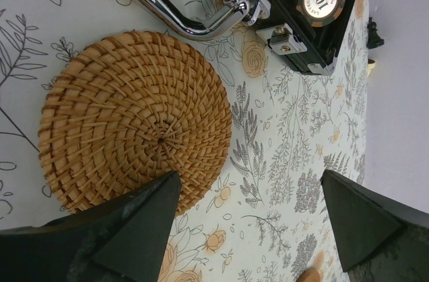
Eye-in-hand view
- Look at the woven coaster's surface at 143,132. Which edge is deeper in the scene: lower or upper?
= the lower edge
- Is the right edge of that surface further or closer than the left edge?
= further
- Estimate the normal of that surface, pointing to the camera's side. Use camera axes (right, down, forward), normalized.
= (0.63, 0.22, -0.74)
